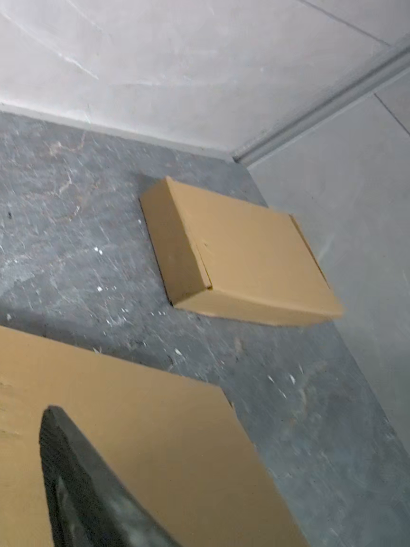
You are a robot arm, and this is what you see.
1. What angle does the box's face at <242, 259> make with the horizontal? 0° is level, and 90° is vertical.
1°.
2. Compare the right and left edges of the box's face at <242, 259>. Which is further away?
Right.
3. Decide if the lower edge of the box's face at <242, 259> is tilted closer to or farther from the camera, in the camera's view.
Closer.
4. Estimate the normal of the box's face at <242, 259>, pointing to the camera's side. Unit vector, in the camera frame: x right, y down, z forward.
(0.79, -0.39, -0.48)
